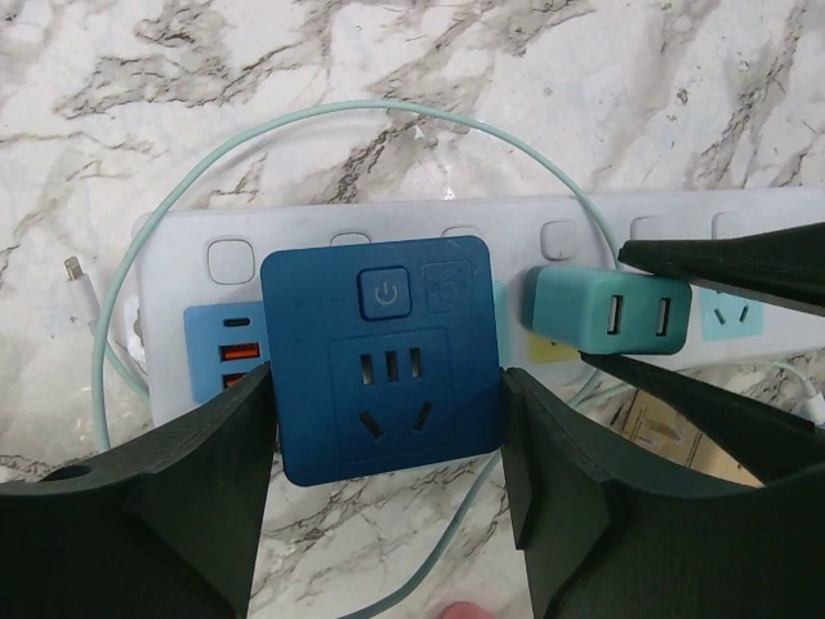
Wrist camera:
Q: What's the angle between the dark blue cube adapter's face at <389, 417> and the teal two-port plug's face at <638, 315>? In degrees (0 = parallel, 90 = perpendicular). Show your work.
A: Normal (right, down, forward): [0.21, 0.02, -0.98]
Other normal: [0.21, 0.10, -0.97]
Result: 5°.
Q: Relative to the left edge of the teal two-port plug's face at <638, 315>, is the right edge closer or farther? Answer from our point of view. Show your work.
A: Normal (right, down, forward): [0.21, 0.10, -0.97]
Result: Farther.
